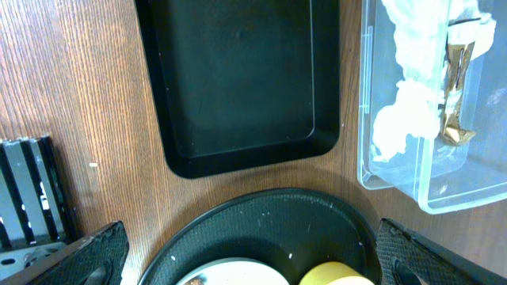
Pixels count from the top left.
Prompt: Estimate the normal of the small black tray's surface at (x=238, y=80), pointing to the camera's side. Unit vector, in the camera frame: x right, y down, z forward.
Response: [0.26, 0.24, -0.94]

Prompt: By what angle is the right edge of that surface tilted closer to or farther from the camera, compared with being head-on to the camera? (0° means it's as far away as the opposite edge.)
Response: farther by 12 degrees

